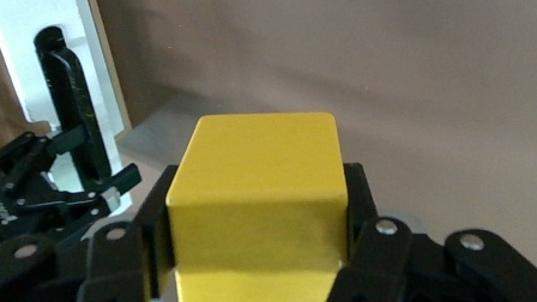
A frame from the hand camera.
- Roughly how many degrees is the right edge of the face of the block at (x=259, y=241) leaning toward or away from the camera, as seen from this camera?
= Toward by 7 degrees
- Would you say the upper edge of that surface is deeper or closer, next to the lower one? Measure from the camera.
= Closer
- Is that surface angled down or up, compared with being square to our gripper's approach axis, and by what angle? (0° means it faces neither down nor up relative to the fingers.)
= Down by 11 degrees
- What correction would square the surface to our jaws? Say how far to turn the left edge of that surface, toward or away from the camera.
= Turn it toward the camera by 2 degrees
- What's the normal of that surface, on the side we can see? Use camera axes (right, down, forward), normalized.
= (-0.08, 0.55, -0.83)
